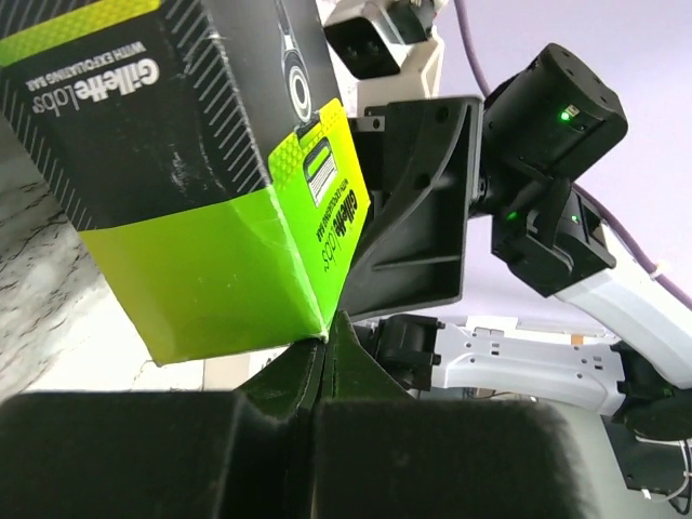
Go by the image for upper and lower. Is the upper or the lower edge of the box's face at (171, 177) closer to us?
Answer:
upper
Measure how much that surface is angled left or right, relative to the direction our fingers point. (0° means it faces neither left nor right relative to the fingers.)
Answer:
3° left
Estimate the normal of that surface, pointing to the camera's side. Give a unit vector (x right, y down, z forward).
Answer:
(-0.06, 0.44, -0.89)
